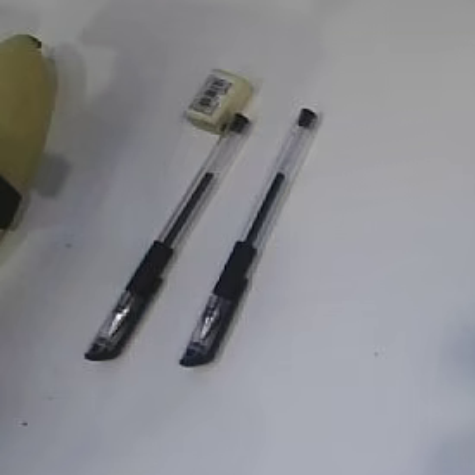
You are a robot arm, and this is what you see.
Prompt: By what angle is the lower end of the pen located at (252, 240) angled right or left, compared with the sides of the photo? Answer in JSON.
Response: {"direction": "left", "degrees": 25}

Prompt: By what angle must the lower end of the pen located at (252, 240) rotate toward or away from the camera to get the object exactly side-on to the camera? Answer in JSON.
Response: {"turn": "away", "degrees": 21}

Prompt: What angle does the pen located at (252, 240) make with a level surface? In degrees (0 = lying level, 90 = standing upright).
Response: 3°

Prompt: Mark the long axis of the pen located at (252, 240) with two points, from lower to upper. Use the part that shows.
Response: (191, 368) and (312, 111)

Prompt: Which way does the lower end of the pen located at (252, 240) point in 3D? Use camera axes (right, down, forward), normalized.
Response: x=-0.40, y=0.85, z=-0.35

